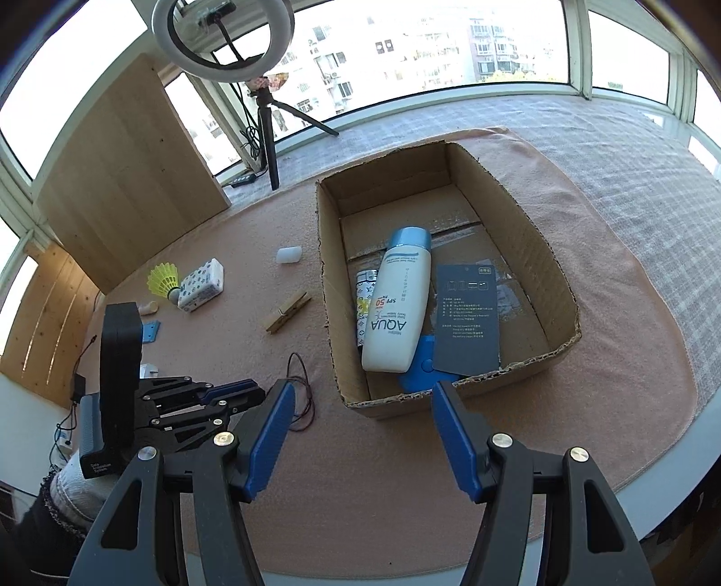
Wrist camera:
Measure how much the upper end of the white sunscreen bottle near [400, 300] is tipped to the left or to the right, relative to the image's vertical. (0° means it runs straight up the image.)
to the right by 10 degrees
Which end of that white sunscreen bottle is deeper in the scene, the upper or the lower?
the upper end
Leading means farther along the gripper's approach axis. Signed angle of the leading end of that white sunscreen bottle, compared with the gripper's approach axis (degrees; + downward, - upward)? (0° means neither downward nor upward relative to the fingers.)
-45
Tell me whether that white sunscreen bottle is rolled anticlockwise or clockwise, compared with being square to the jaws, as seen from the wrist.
clockwise
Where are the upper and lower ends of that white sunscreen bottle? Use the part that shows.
[412, 226] and [387, 374]
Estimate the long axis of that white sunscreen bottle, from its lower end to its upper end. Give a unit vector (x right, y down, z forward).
x=0.22, y=-0.81, z=0.54
